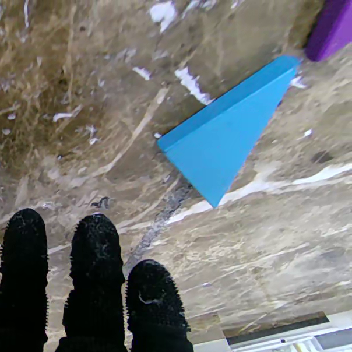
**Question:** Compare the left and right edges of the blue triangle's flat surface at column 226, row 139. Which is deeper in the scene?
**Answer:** the right edge

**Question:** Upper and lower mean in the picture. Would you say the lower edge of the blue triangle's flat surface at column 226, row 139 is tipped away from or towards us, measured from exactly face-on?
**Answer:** away from us

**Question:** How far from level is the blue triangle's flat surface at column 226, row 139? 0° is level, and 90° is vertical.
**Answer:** 5°

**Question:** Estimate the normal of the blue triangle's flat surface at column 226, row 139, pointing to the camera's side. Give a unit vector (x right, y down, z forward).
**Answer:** x=0.35, y=0.65, z=-0.68

